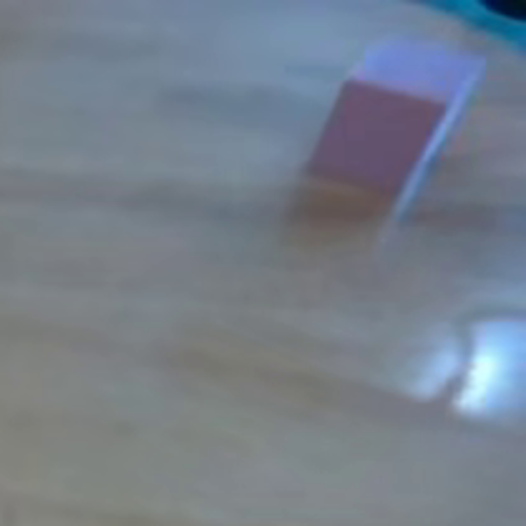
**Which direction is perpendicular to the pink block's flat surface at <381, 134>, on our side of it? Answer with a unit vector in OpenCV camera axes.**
(-0.36, 0.46, -0.81)

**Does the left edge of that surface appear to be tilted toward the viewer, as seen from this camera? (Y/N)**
N

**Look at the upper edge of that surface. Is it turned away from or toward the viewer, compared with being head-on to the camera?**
Toward

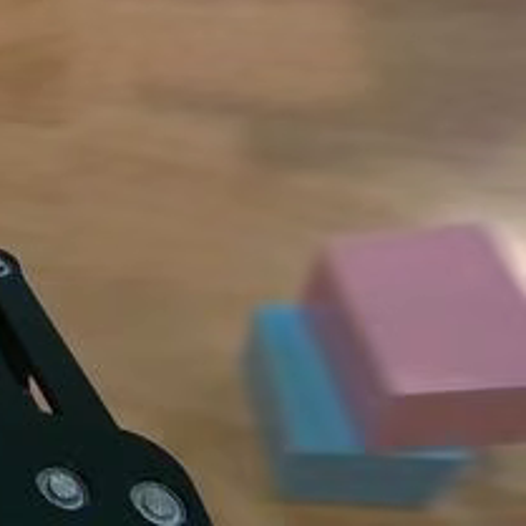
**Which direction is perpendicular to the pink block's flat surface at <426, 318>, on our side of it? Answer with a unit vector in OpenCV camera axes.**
(0.12, -0.49, -0.86)

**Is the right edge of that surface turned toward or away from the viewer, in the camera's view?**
Away

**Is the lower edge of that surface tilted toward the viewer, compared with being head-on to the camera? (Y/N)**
Y

